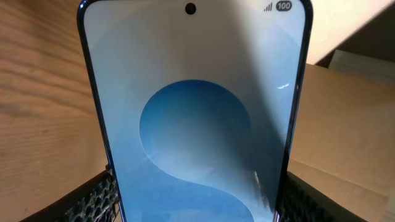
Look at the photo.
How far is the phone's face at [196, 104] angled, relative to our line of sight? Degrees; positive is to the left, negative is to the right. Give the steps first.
Normal (right, down, forward): [-0.06, 0.32, -0.95]
Result: 4
